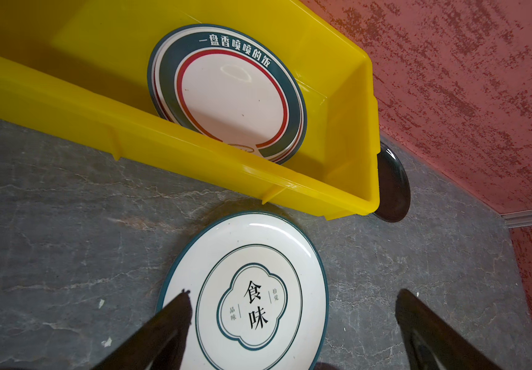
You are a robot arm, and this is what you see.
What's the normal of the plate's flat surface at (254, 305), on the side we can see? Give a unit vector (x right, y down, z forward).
(0.36, -0.30, -0.88)
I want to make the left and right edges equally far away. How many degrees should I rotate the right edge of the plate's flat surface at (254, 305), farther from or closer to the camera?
turn it closer to the camera by 19°
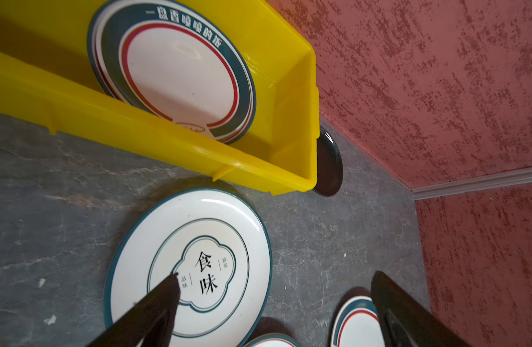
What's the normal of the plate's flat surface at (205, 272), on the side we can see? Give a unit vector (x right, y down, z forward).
(0.58, -0.25, -0.77)
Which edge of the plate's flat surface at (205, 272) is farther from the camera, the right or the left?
the right edge
